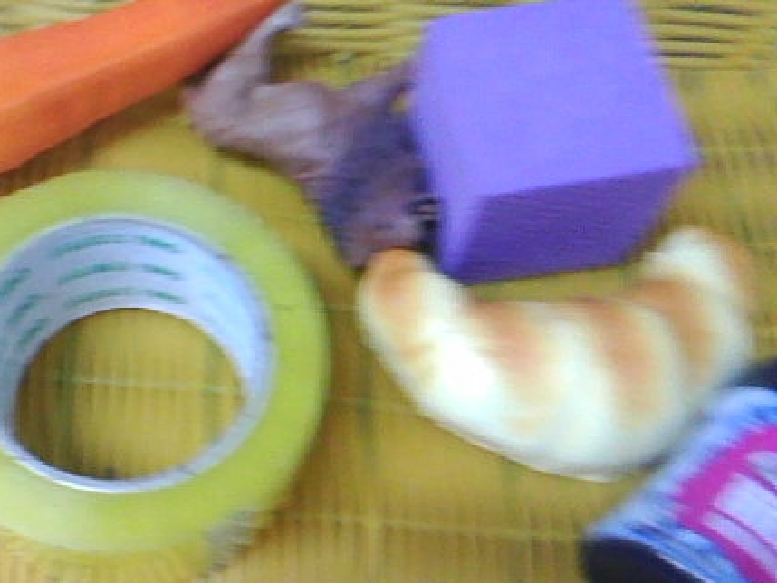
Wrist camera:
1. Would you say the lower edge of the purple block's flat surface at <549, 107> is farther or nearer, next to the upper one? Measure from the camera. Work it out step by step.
Normal (right, down, forward): (0.12, -0.47, -0.88)
Result: nearer
